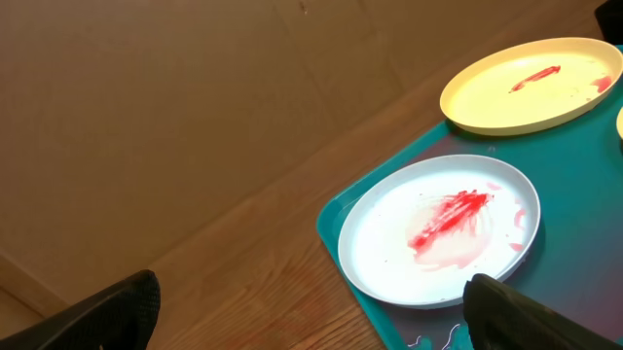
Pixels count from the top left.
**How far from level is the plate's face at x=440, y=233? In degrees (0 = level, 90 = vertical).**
2 deg.

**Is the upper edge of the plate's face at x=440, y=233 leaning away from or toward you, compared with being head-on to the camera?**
Away.

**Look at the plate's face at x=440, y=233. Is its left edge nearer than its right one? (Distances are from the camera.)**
No.

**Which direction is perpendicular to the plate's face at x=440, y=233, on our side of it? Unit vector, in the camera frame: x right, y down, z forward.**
x=-0.52, y=-0.73, z=-0.44

